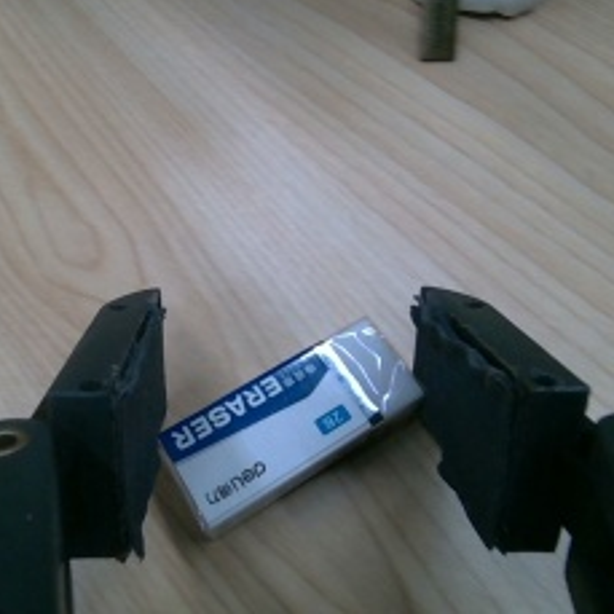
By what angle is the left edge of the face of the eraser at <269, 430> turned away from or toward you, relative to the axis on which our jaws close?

2 degrees toward

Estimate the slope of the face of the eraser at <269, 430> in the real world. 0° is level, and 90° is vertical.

9 degrees

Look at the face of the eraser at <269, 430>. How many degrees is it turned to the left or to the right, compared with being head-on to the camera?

5 degrees right

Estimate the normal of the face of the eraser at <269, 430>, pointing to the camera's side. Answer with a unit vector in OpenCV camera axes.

(0.15, -0.34, -0.93)

